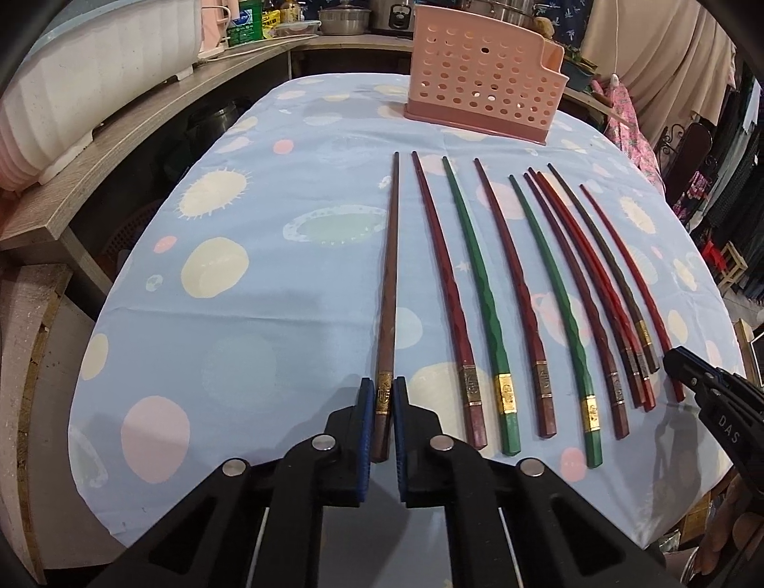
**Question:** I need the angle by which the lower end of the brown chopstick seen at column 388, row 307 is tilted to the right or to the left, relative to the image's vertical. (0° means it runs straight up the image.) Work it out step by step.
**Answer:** Ends: lower column 379, row 462; upper column 396, row 151
Result: to the left by 3 deg

